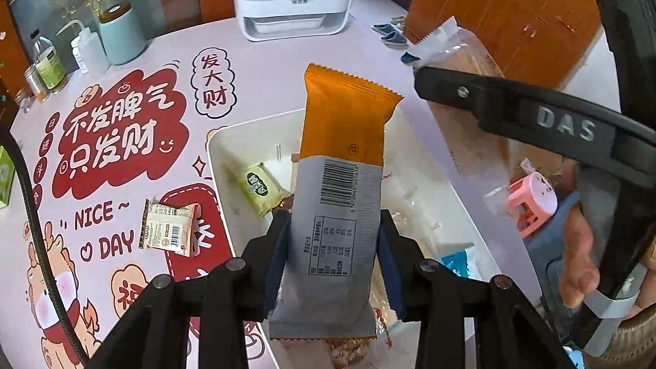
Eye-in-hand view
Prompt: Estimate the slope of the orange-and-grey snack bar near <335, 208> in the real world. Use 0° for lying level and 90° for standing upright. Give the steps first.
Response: Ends: upper <349, 67>; lower <319, 347>
Axis, lower to upper (right, down, forward): x=0.11, y=-0.98, z=0.14
Up: x=0.13, y=-0.44, z=-0.89
Result: 19°

